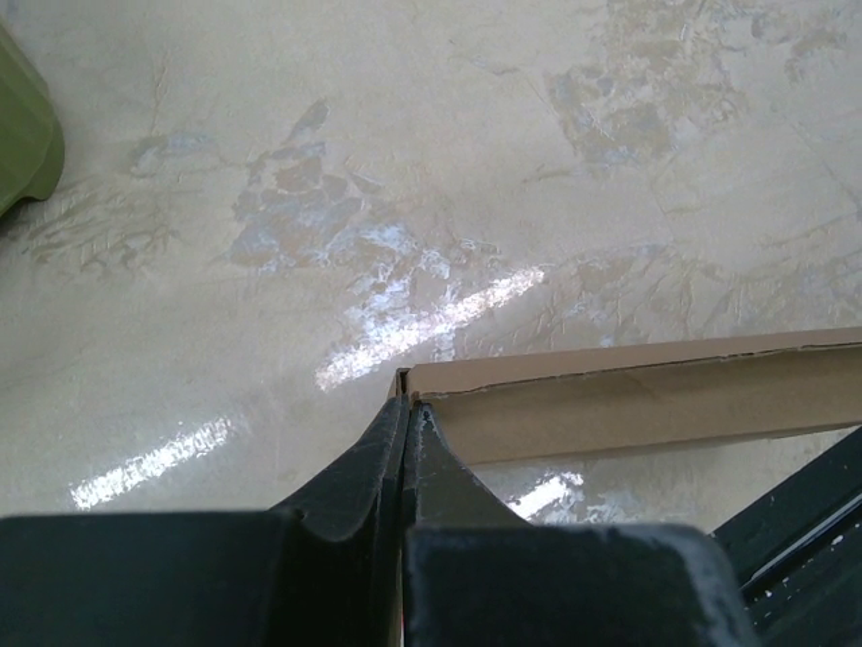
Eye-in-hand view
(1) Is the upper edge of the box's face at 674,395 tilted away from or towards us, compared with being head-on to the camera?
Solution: towards us
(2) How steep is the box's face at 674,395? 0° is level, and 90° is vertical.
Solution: 18°
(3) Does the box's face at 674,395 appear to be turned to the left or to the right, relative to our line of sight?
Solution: to the right
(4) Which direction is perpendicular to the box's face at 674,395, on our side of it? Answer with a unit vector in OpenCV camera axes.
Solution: x=0.18, y=0.08, z=-0.98
